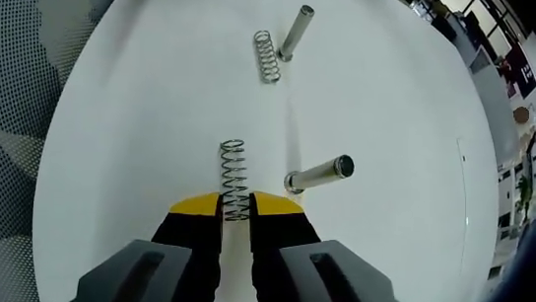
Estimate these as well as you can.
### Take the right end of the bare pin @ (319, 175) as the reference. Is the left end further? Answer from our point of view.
Yep

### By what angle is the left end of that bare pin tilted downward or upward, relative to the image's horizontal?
Downward by 19 deg

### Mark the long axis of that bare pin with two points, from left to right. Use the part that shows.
(284, 186) and (353, 162)

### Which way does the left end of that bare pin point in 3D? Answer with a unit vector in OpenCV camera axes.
(-0.33, 0.26, 0.91)

